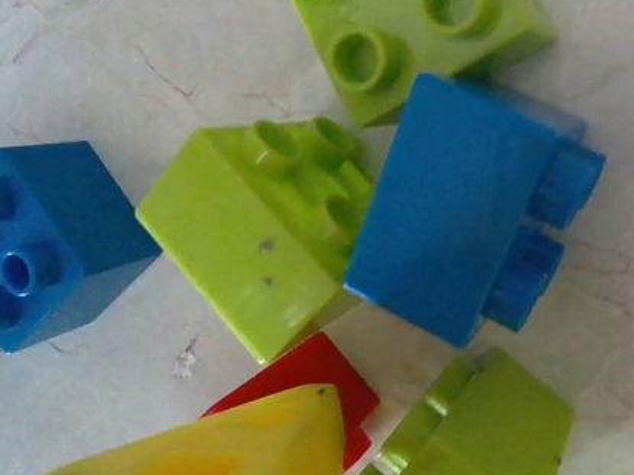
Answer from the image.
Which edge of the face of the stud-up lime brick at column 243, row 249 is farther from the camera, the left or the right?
The left edge
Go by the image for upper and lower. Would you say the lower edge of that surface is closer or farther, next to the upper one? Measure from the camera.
Farther
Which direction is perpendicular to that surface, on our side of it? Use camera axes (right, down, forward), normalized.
x=-0.52, y=0.21, z=-0.83
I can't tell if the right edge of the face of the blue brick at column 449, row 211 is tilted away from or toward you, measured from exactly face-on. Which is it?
Toward me
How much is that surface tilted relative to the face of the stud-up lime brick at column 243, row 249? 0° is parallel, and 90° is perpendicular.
1°
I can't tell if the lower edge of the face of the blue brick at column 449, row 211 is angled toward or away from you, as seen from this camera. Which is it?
Away from me
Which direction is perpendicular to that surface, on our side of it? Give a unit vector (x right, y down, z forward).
x=-0.51, y=0.22, z=-0.83
